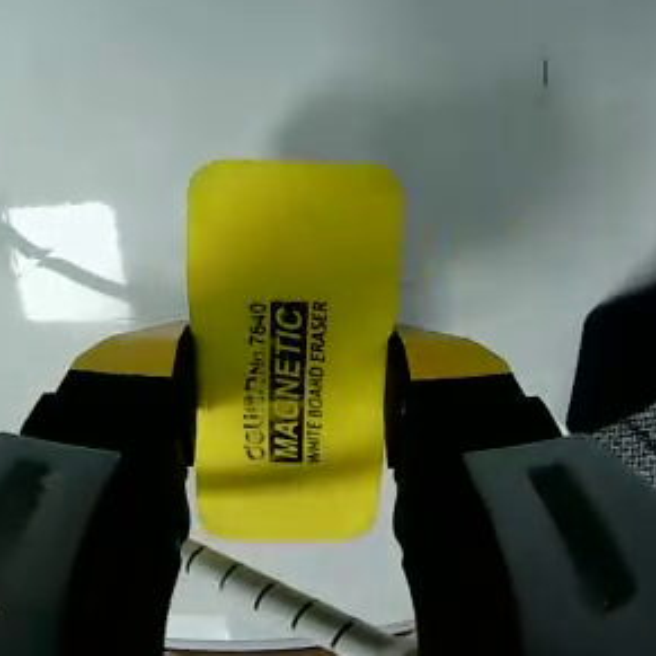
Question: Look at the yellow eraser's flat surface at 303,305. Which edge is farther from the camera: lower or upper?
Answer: lower

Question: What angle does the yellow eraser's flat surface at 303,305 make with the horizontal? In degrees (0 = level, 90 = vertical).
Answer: 11 degrees

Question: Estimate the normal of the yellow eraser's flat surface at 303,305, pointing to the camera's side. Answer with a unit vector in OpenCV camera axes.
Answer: x=0.13, y=0.21, z=-0.97

